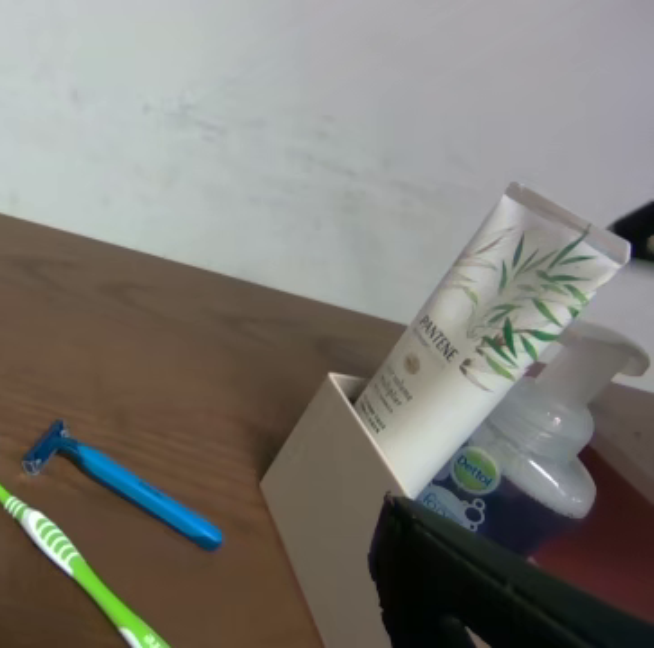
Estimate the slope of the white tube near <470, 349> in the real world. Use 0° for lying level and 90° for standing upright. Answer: 86 degrees
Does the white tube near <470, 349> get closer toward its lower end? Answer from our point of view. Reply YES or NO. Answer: NO
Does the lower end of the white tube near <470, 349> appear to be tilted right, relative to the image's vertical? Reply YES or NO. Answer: NO
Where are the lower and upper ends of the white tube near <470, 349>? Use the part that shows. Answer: <377, 471> and <577, 207>
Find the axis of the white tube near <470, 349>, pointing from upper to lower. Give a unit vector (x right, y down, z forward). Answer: (-0.46, 0.83, 0.32)
